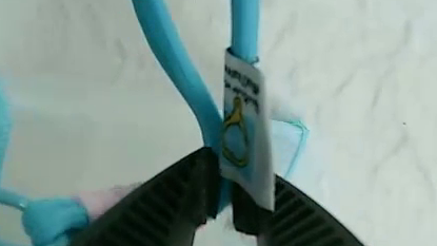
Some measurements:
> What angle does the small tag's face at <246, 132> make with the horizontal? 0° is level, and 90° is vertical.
50 deg
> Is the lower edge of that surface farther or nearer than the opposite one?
Farther
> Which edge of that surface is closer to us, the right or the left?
The right edge
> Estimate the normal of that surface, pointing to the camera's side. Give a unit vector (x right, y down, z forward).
x=-0.85, y=0.27, z=-0.45
